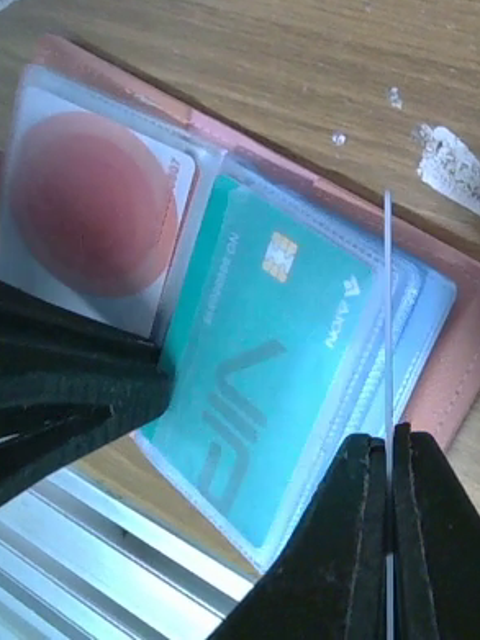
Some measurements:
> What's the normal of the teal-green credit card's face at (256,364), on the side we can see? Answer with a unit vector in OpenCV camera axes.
(-0.67, 0.15, -0.72)
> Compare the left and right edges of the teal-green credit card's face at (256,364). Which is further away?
the left edge
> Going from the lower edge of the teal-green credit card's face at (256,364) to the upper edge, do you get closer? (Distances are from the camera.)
yes
